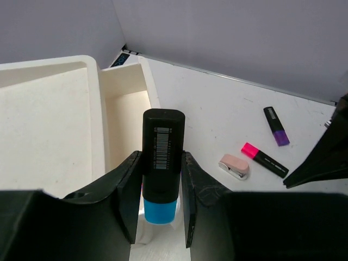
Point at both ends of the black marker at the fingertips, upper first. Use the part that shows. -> [166, 109] and [156, 224]
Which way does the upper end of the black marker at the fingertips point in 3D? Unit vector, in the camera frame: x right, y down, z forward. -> (0.10, -0.94, -0.32)
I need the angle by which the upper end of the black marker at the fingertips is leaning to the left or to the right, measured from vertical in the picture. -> right by 5 degrees
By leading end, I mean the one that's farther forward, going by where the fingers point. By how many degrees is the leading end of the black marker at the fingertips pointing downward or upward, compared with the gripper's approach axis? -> up by 59 degrees
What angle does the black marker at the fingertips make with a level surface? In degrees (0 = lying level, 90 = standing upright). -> 47 degrees
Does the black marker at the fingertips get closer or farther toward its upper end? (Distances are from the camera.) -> closer
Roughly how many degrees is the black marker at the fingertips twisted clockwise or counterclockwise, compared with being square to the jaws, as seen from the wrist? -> CW by 6 degrees
